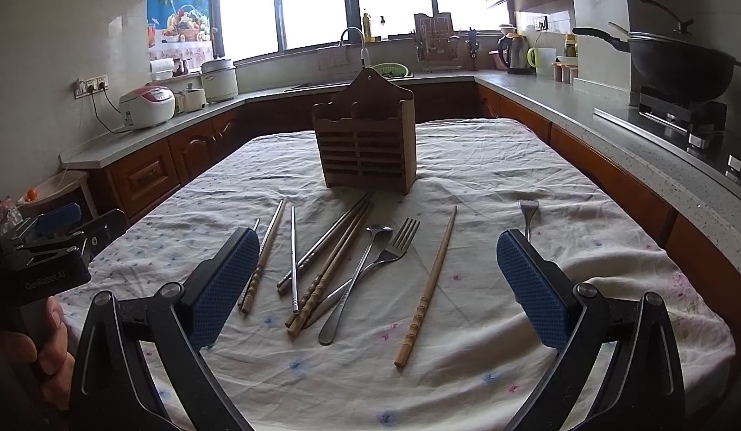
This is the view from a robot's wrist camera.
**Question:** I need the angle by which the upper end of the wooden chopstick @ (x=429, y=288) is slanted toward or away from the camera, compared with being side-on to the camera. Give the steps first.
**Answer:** Ends: upper (x=455, y=206); lower (x=397, y=367)
Axis, lower to upper (right, down, forward): [0.39, -0.50, 0.77]
Result: Away from the camera by 48°

